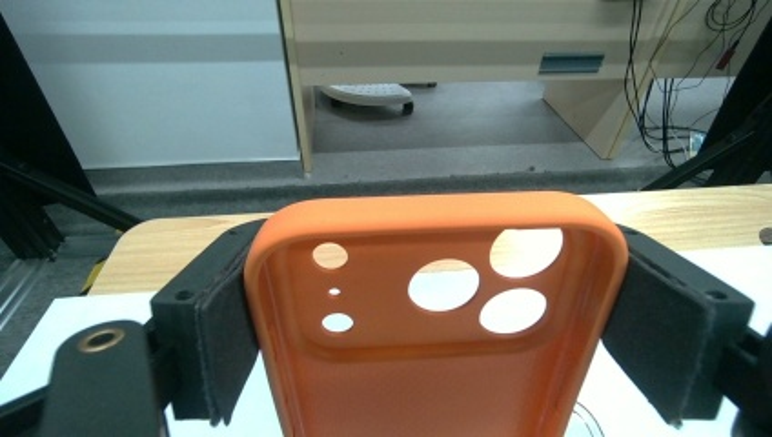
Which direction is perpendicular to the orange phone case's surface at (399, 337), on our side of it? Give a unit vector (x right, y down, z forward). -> [0.05, 0.46, -0.88]
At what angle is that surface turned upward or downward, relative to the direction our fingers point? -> 10 deg down
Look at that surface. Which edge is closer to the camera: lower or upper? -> upper
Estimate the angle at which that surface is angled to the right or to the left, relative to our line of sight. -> 6 deg right
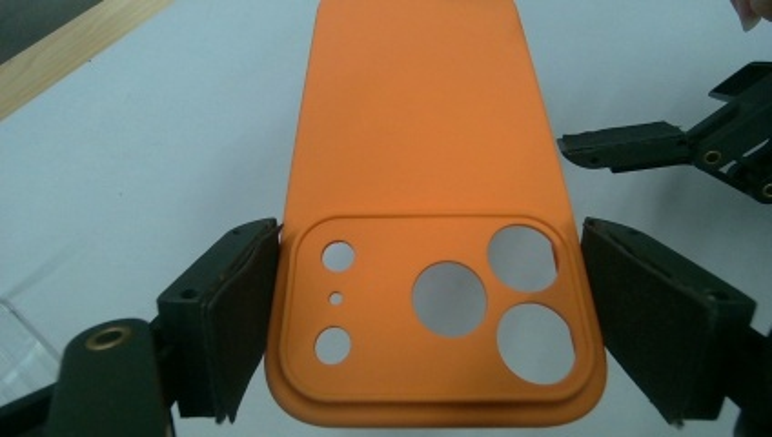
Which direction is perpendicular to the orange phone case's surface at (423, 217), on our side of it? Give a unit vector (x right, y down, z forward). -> [0.00, -0.49, -0.87]
